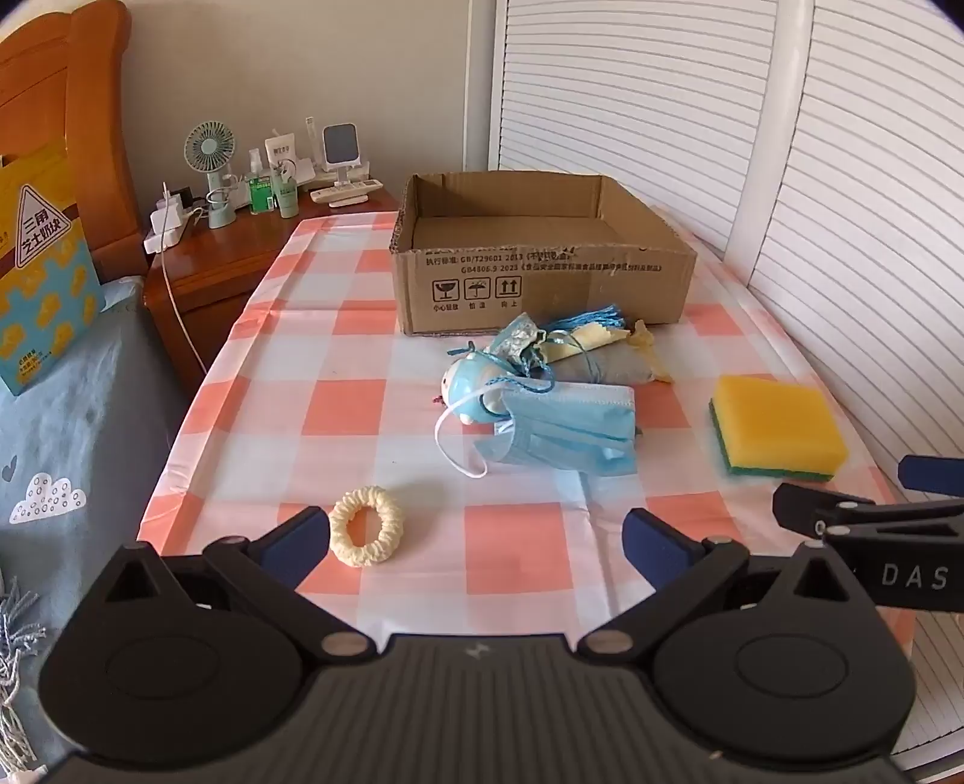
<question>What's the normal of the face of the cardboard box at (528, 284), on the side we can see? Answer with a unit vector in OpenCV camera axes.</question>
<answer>x=0.11, y=0.68, z=-0.72</answer>
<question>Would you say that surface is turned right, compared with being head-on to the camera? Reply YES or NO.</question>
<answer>YES</answer>
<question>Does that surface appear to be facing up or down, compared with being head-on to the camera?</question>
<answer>down</answer>
